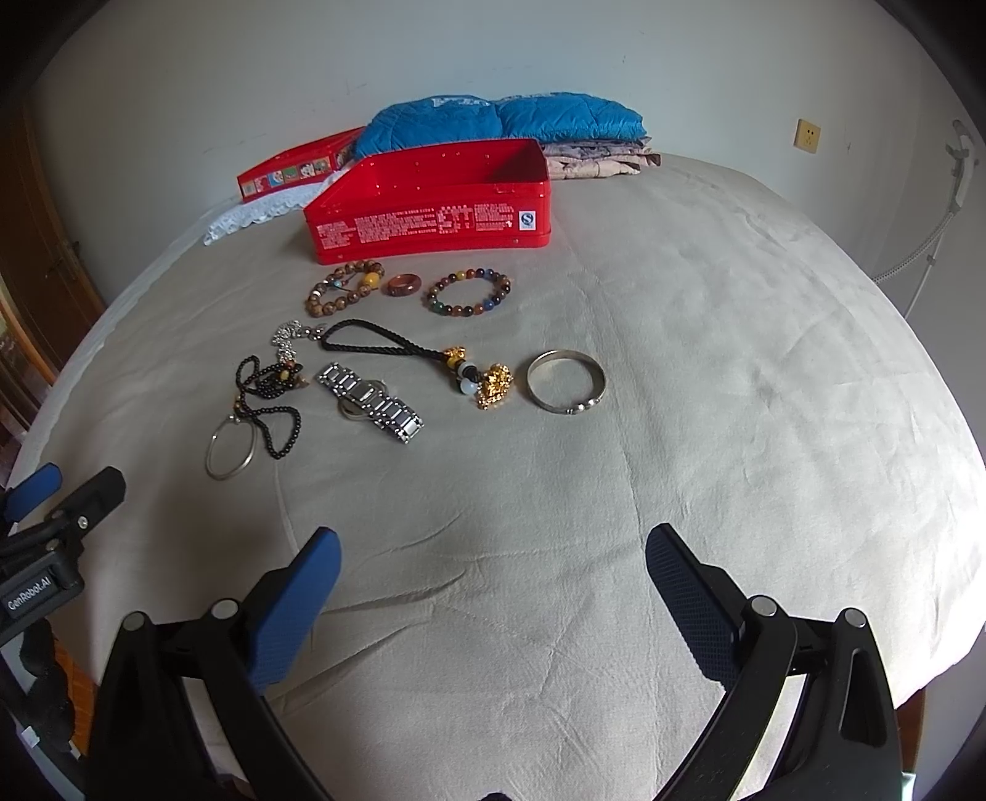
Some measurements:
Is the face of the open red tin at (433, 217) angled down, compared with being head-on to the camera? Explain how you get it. Normal (right, down, forward): x=-0.04, y=0.75, z=-0.66
Result: yes
